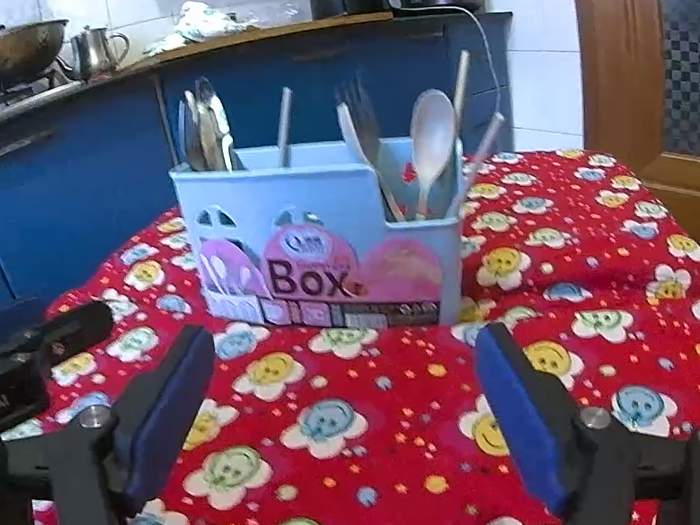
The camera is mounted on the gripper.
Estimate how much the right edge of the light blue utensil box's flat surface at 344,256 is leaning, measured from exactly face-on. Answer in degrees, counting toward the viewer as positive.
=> 10
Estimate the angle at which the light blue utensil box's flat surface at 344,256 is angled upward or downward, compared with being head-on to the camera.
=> 29 deg down.
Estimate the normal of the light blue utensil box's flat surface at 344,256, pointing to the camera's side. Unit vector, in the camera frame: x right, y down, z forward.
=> [-0.15, 0.49, -0.86]
